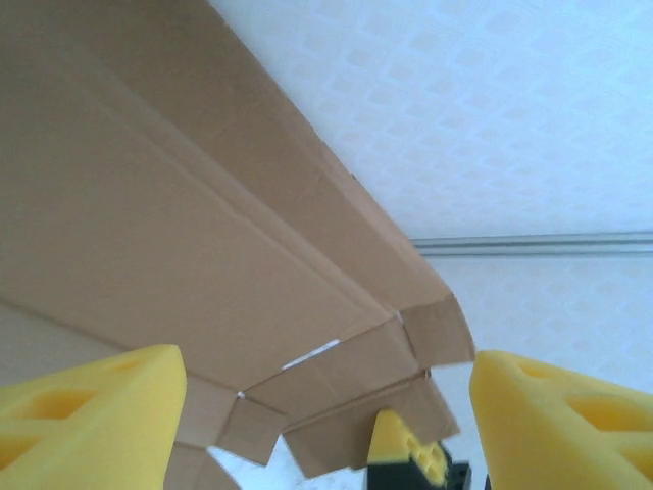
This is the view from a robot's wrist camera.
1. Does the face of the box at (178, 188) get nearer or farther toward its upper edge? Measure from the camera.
nearer
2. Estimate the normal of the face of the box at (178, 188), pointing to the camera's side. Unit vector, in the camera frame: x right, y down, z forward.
[0.17, 0.77, -0.61]
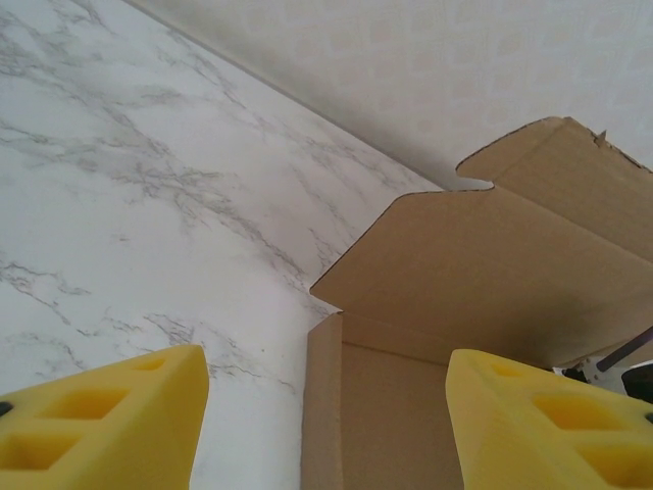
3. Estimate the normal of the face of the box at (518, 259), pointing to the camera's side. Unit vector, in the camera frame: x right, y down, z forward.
[0.02, 0.80, -0.60]
